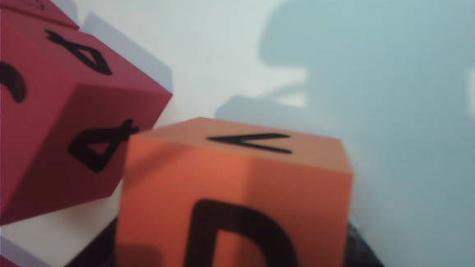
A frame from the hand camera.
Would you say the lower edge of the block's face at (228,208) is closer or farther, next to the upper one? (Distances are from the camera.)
Farther.
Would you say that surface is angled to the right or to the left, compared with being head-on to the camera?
To the left.
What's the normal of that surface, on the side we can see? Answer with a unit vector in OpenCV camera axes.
(-0.19, 0.14, -0.97)
